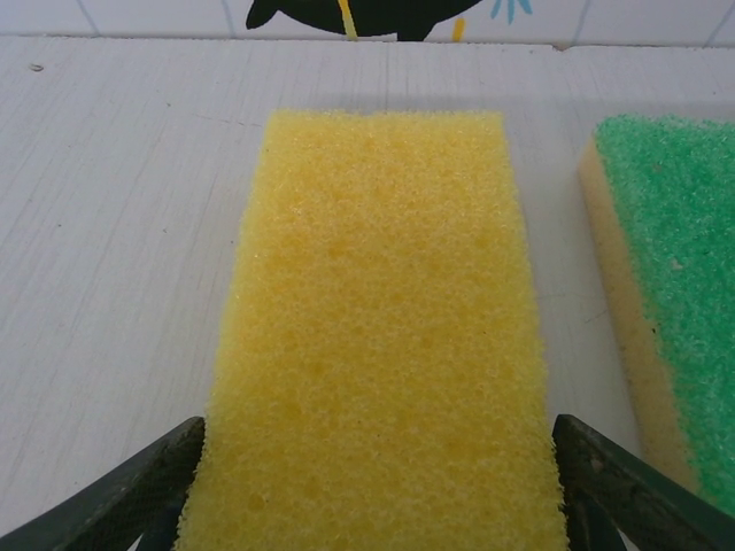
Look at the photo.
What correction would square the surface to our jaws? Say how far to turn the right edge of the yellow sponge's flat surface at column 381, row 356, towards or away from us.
Turn it 1° towards us.
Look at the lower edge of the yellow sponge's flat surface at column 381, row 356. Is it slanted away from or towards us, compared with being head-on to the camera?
Towards us.
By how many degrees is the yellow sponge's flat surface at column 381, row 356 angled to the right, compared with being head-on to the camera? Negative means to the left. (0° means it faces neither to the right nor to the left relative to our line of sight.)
1
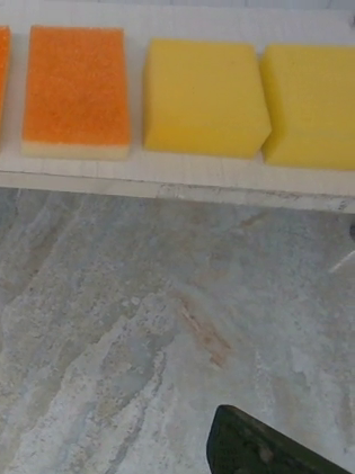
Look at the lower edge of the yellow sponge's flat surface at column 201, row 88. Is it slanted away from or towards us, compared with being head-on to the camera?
Towards us.
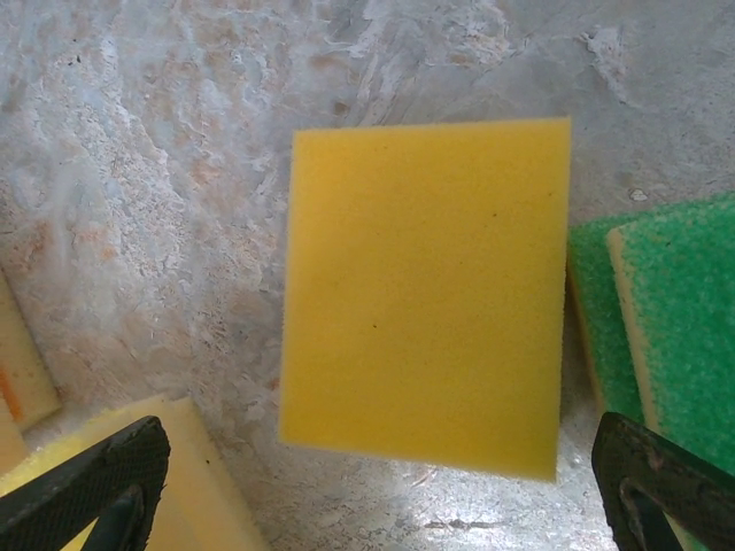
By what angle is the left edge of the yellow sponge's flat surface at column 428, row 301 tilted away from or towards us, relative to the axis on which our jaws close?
15° away from us.
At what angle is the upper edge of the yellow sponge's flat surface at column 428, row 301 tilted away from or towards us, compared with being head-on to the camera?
3° towards us.
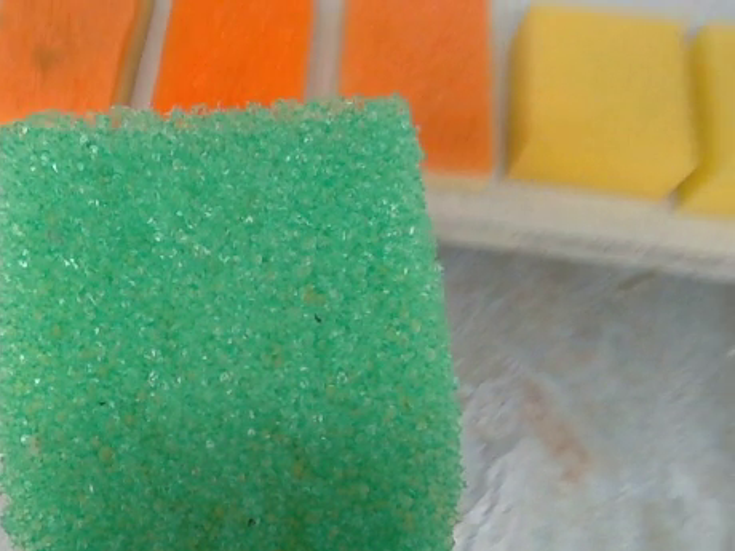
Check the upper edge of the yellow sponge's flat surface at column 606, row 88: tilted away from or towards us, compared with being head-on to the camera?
Away from us.
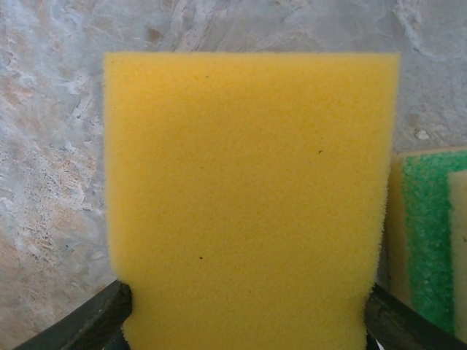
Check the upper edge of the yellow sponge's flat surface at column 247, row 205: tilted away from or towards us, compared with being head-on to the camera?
Towards us.
